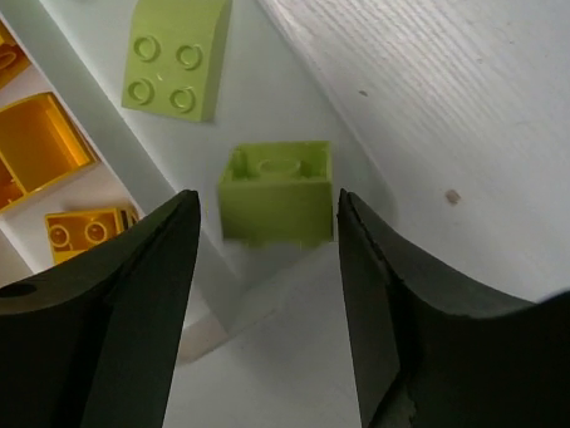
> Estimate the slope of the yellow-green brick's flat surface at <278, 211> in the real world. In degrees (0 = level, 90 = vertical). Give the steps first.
Normal (right, down, forward): x=-0.11, y=0.39, z=-0.91
Up: x=-0.11, y=0.31, z=-0.95
Result: 5 degrees
